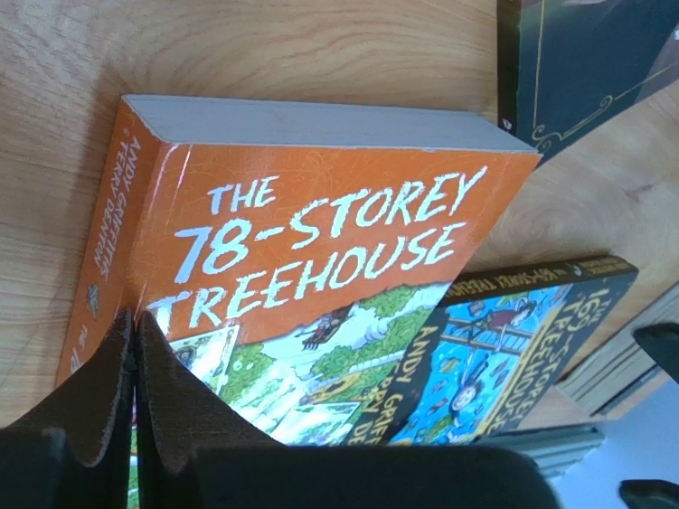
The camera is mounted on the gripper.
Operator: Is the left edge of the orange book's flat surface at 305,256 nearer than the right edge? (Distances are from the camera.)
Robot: Yep.
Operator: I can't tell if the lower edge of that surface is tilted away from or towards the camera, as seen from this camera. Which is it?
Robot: Away.
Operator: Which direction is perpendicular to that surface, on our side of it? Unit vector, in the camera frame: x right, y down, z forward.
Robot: [0.60, 0.60, -0.53]
